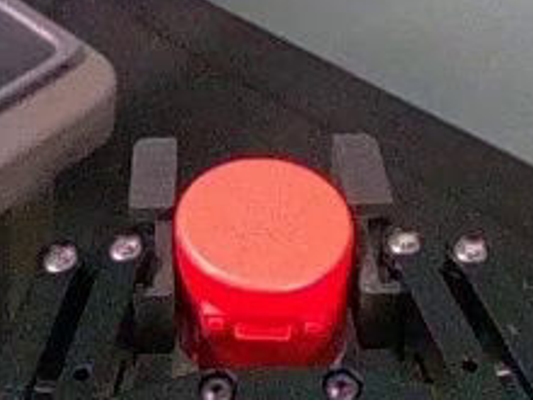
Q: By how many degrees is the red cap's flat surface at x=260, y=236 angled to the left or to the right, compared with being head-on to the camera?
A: Right by 1 degree.
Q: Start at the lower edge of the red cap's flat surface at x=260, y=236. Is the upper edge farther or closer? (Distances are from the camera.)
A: Farther.
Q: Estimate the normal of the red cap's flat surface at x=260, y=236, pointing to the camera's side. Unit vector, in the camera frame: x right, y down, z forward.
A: (0.01, -0.76, -0.65)
